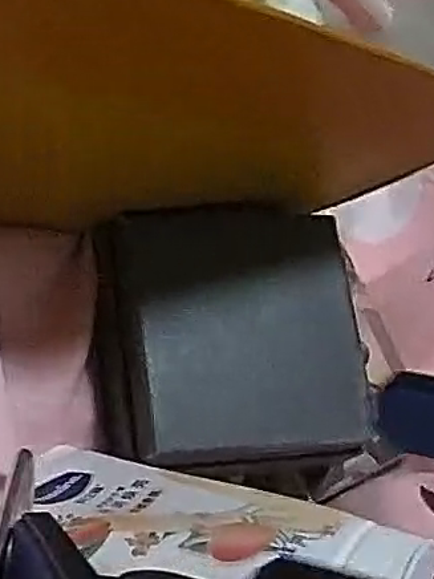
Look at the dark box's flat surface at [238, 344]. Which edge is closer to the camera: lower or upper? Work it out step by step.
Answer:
Normal (right, down, forward): (0.33, -0.29, -0.90)
Result: lower
